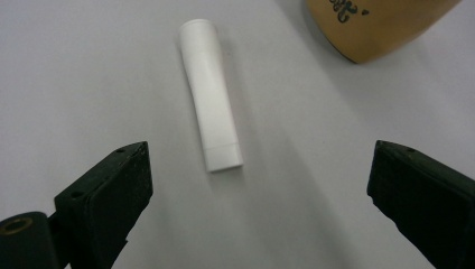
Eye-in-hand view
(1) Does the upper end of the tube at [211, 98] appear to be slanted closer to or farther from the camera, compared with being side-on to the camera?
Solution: farther from the camera
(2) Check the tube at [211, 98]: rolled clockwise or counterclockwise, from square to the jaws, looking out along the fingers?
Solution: counterclockwise
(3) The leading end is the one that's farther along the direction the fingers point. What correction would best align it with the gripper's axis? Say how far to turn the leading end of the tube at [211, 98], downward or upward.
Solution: turn it 63 degrees downward
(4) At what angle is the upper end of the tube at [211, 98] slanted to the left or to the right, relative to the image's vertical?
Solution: 12 degrees to the left
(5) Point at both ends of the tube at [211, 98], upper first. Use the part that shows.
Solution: [194, 19] and [226, 169]
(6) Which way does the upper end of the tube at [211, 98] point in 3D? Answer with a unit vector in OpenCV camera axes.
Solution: x=-0.21, y=-0.97, z=0.15
